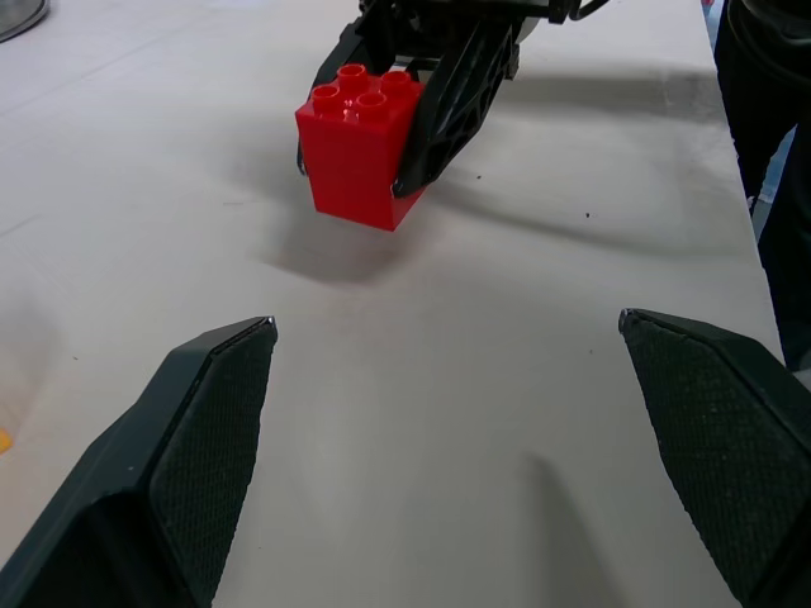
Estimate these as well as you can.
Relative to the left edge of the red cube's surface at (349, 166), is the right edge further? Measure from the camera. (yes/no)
no
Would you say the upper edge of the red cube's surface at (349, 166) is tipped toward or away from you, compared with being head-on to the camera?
toward
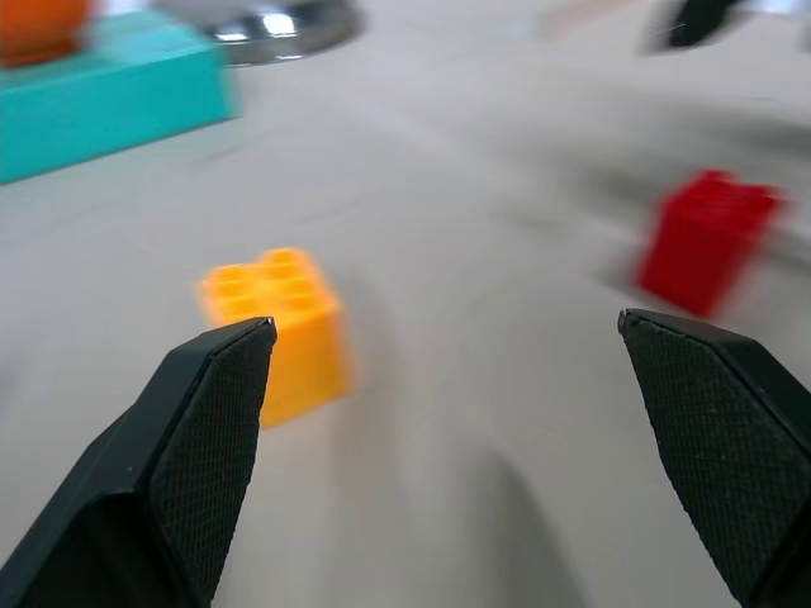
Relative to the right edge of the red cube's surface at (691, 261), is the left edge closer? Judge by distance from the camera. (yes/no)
no
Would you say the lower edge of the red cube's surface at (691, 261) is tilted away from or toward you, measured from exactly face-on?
away
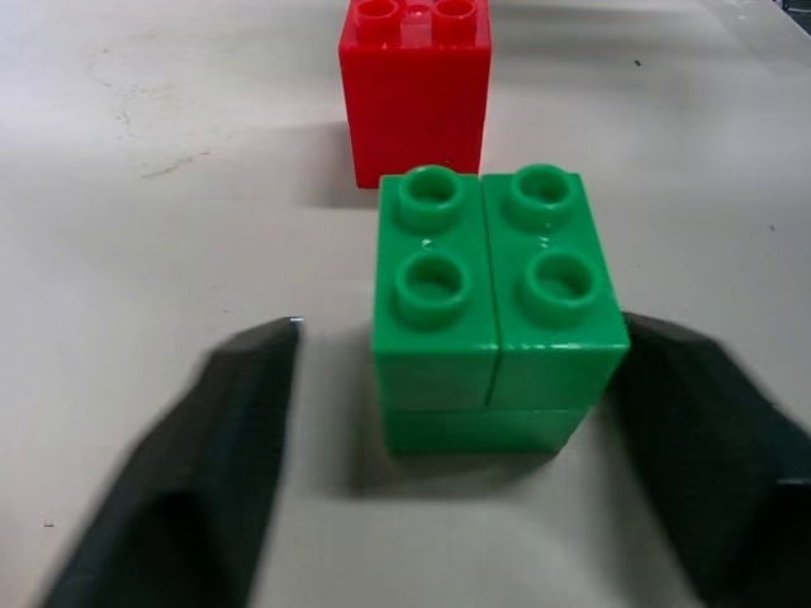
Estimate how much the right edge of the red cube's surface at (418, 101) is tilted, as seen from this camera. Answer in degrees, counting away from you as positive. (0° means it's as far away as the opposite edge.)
0
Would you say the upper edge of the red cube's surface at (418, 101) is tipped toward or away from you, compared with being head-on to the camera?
toward
